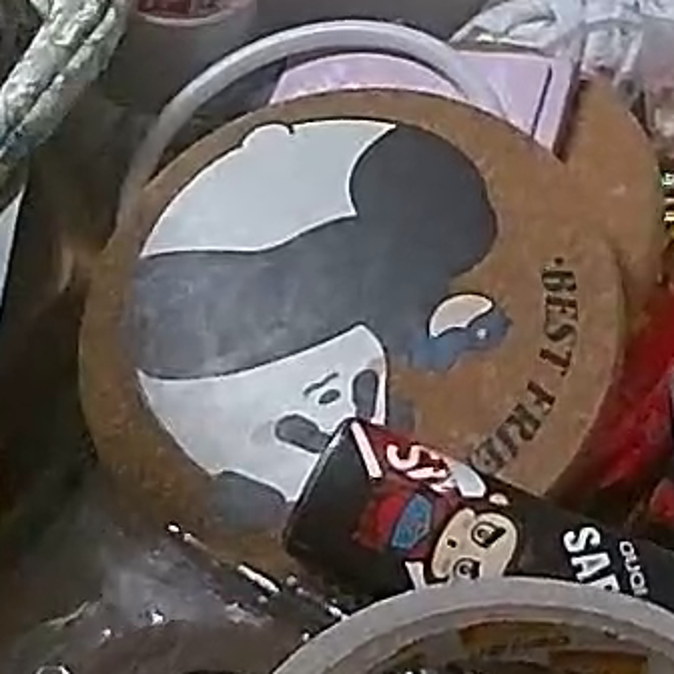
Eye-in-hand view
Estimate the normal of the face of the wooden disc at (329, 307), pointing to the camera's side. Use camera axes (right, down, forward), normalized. x=-0.18, y=-0.41, z=-0.89
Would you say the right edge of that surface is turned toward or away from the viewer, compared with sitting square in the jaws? Toward.
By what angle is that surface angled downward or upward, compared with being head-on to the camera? 26 degrees up.
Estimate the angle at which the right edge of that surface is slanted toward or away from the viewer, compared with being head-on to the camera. 12 degrees toward.
